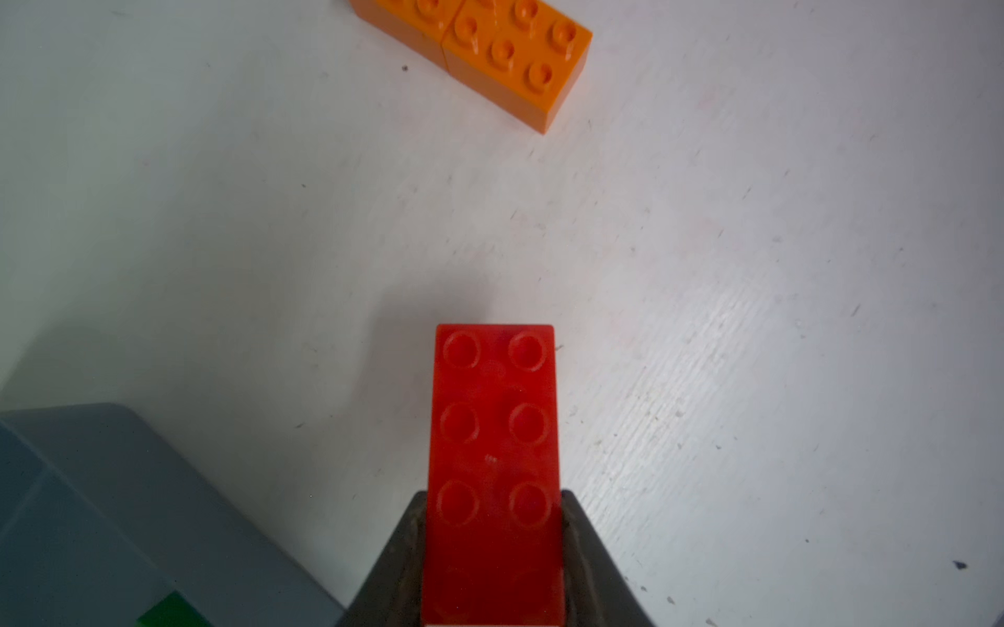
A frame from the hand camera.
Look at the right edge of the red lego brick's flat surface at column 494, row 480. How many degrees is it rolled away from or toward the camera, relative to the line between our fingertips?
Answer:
0°
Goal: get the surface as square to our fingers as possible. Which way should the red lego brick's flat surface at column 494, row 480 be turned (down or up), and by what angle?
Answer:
turn it 44° down
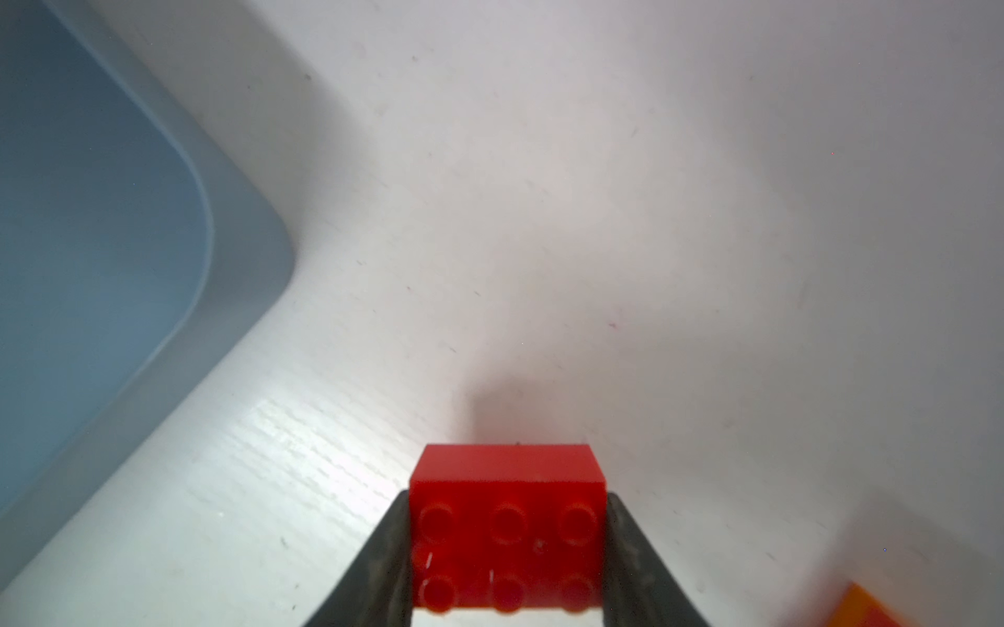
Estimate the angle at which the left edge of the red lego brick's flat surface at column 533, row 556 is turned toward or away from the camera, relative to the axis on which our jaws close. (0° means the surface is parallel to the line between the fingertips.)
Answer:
2° toward
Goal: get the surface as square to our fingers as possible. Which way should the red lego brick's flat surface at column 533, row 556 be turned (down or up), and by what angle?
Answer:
turn it 26° down
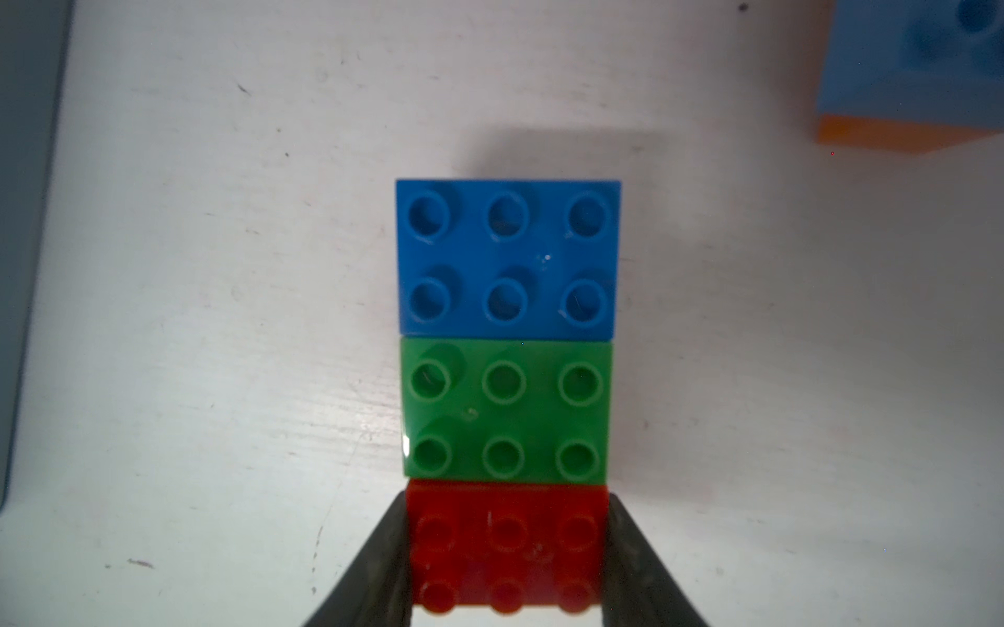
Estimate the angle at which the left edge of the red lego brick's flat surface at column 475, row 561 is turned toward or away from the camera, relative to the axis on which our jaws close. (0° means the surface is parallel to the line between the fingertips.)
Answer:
2° away
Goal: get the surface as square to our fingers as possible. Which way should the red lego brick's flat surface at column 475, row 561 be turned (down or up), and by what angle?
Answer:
turn it 17° down
